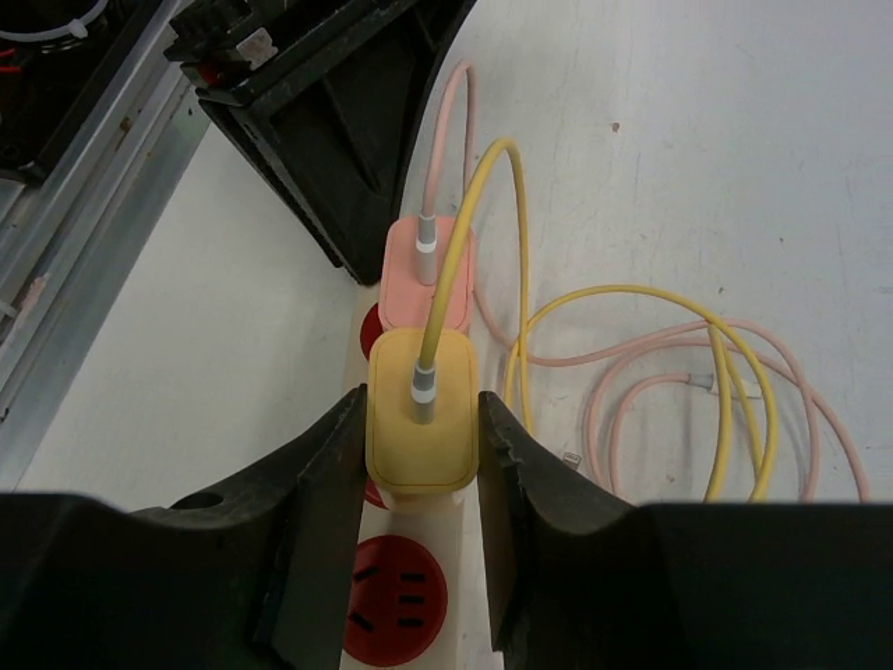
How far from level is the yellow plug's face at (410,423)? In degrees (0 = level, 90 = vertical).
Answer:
4°.
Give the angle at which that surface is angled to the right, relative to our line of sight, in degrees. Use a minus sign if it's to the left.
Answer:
-3
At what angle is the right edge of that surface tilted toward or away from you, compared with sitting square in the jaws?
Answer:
0°.
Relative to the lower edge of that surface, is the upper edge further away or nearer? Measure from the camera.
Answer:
Further away.
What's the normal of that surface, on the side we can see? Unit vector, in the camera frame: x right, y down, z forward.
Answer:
x=0.01, y=-0.37, z=-0.93
